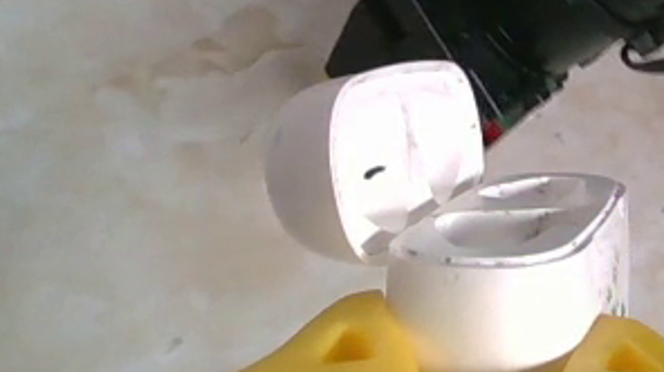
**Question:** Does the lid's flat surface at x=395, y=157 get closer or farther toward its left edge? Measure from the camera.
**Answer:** closer

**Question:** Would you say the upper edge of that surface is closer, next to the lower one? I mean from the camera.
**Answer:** no

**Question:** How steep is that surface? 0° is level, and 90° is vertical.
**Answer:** 44°

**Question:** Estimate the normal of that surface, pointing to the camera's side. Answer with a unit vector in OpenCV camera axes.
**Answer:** [0.84, -0.14, -0.53]

